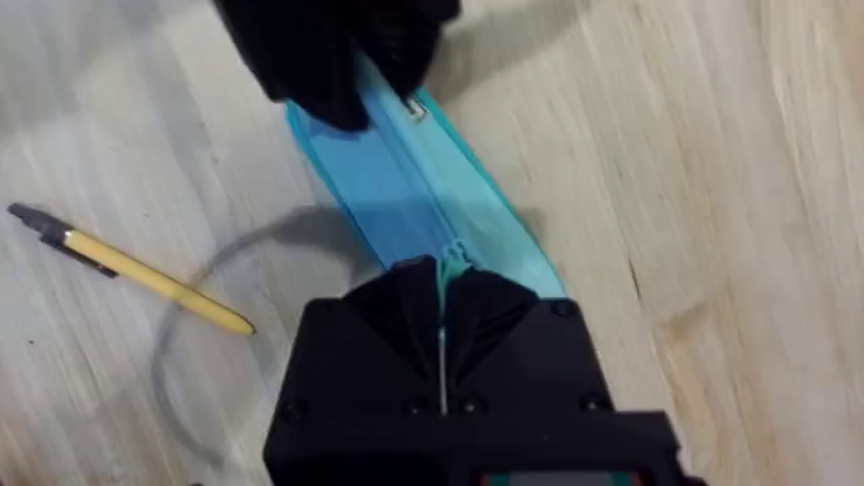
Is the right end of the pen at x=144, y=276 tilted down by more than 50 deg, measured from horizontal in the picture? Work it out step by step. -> Ends: right x=255, y=331; left x=7, y=208
Result: No.
